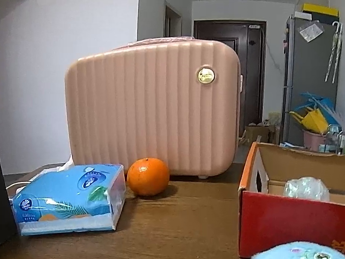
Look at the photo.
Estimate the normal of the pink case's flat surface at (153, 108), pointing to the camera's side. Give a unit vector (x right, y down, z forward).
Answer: [-0.24, 0.15, -0.96]
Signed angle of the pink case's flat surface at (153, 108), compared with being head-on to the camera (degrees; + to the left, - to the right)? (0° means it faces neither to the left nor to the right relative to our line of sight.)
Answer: 18
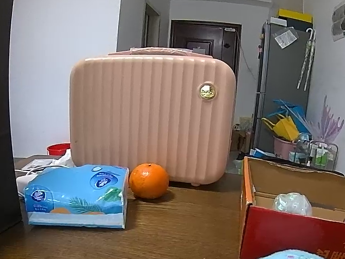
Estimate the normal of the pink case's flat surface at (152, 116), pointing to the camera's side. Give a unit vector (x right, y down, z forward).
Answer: [-0.15, 0.14, -0.98]
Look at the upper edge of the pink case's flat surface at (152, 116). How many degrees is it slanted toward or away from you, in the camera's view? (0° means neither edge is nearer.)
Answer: toward by 6 deg
